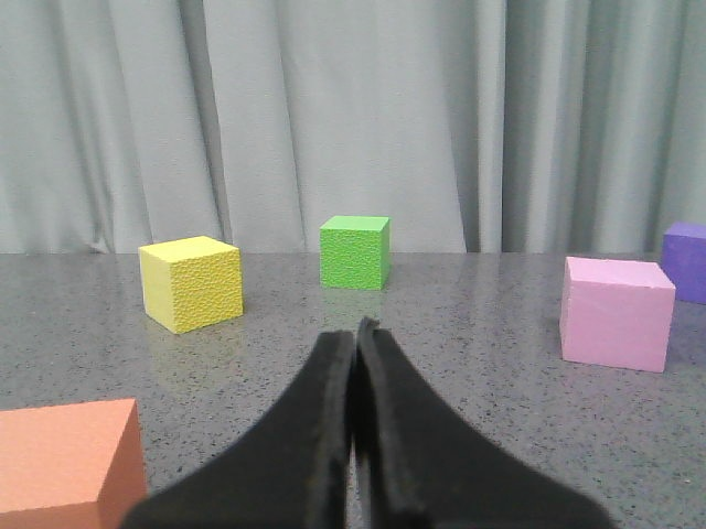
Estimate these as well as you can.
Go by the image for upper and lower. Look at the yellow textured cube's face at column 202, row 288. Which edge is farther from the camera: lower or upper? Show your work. Normal (right, down, forward): (0.65, 0.24, -0.72)
Result: lower
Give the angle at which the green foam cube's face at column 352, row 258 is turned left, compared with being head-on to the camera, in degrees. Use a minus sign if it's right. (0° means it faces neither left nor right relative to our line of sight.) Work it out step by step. Normal (right, down, forward): (-0.18, 0.31, -0.93)
Result: 11
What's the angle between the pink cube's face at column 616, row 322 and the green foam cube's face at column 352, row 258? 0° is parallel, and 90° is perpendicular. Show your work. Normal (right, down, forward): (-0.32, 0.28, -0.90)
Other normal: (-0.18, 0.31, -0.93)
Result: 8 deg
